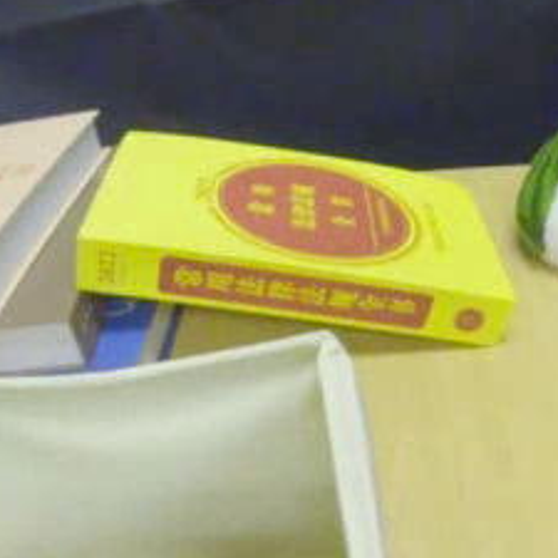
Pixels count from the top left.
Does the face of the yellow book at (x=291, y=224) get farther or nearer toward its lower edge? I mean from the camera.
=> nearer
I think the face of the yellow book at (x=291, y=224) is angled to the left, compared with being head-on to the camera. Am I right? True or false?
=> false
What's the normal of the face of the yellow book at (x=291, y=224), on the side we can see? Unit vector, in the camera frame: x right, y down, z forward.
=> [0.18, -0.79, -0.58]
